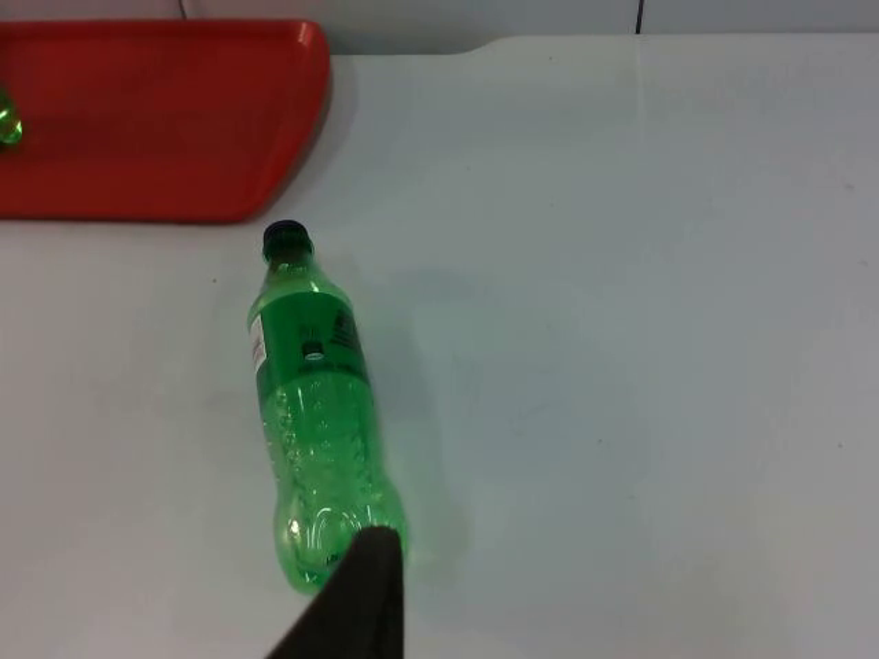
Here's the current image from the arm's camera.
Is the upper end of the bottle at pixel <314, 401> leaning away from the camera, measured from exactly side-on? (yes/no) Yes
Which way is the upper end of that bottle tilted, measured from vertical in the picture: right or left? Left
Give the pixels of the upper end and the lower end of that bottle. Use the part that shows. <283, 221> and <344, 585>
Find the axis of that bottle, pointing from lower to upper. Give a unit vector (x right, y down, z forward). [-0.22, -0.67, 0.70]
